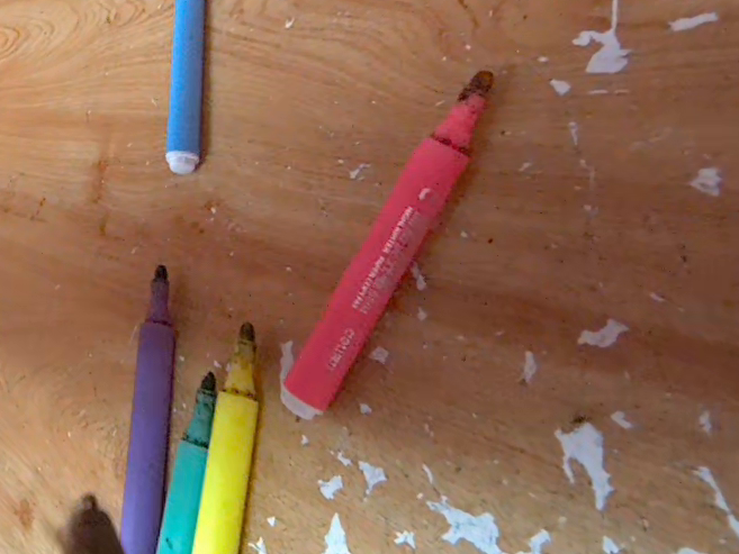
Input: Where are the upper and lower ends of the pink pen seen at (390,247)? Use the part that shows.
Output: (488,72) and (295,414)
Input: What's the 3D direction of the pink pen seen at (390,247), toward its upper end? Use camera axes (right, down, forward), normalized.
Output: x=0.50, y=-0.86, z=-0.10
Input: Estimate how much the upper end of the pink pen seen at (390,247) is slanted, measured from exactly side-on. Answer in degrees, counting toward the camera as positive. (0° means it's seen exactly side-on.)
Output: 3
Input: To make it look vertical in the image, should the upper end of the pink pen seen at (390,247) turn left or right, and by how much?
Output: Turn it 29 degrees left.
